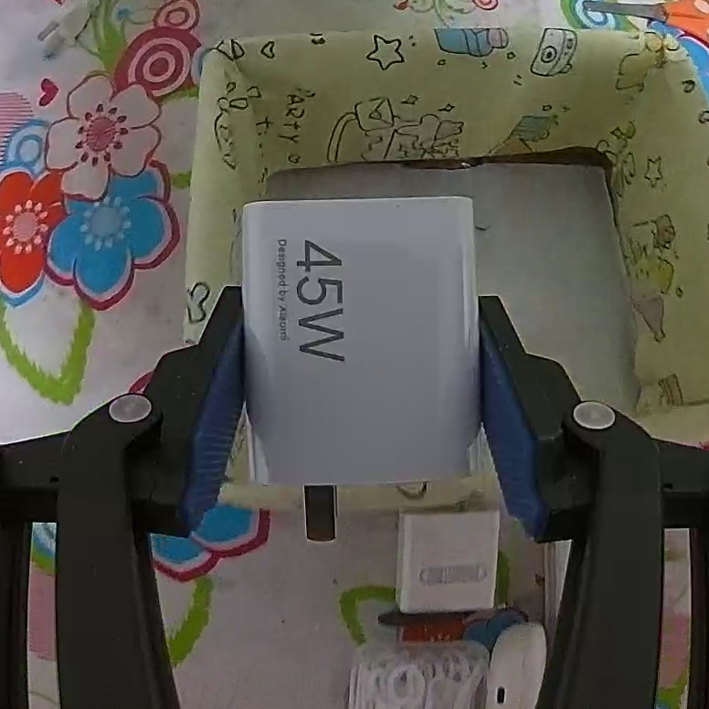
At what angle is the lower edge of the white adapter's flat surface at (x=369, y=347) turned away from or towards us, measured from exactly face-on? 4 degrees away from us.
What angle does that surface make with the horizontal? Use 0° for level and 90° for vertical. 13 degrees.
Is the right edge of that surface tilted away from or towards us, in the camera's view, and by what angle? 0 degrees.
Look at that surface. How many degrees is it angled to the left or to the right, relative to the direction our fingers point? 3 degrees to the left.
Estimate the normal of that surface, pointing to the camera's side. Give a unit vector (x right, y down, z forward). [-0.03, 0.08, -1.00]
